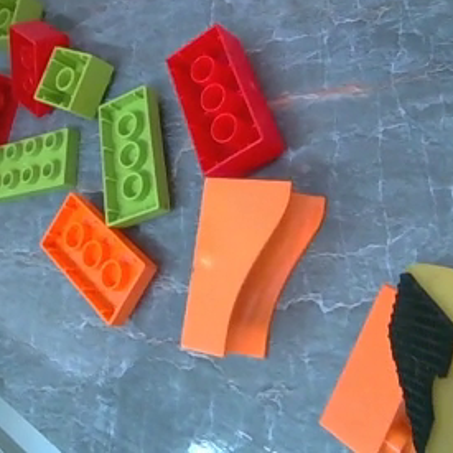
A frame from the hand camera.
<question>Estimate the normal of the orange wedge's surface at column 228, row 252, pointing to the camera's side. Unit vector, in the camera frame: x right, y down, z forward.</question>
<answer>[-0.53, -0.15, -0.84]</answer>
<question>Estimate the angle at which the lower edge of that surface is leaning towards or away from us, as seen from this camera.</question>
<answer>8 deg towards.</answer>
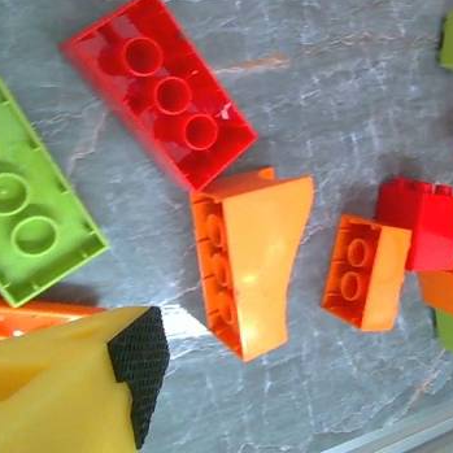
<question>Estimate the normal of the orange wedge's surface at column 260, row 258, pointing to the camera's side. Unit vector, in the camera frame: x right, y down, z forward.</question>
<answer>[0.43, 0.23, -0.87]</answer>
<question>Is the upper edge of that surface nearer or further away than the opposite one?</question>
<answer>Nearer.</answer>
